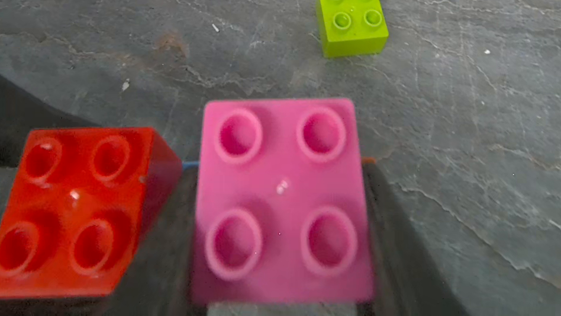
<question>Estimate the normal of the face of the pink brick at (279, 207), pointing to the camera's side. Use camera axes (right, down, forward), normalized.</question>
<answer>x=-0.05, y=-0.18, z=-0.98</answer>
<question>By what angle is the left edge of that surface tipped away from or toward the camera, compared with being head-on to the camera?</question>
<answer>away from the camera by 3°</answer>
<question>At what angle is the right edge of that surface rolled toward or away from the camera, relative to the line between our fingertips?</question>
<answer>toward the camera by 3°</answer>
